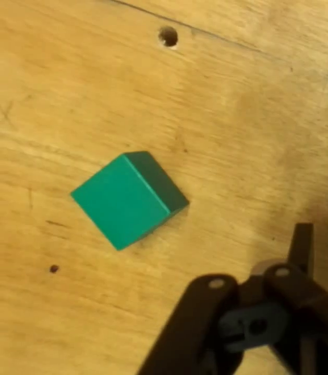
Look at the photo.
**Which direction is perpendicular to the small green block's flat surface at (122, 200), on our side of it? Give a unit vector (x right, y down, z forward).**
(-0.40, 0.16, -0.90)

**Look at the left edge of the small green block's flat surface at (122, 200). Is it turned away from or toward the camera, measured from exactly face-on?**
Away

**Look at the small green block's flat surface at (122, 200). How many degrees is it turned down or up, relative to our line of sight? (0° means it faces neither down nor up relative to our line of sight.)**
Down by 12 degrees

